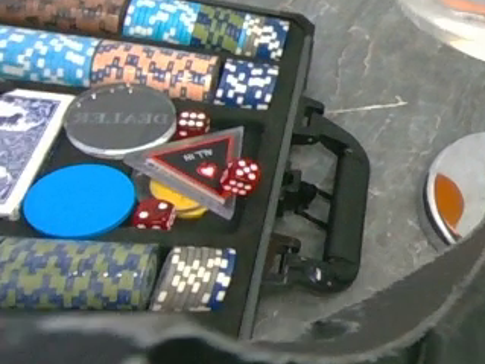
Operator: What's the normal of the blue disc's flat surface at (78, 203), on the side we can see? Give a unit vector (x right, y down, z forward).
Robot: (0.00, -0.57, -0.82)
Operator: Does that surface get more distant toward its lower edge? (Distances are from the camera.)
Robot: No
